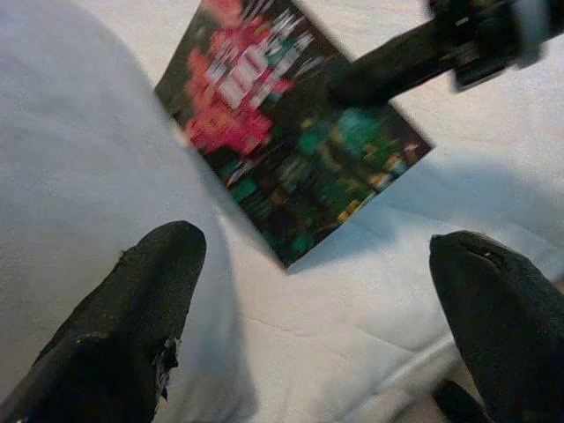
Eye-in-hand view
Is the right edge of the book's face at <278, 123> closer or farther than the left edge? Closer.
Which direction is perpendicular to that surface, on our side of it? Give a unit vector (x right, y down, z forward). x=-0.53, y=0.21, z=-0.82
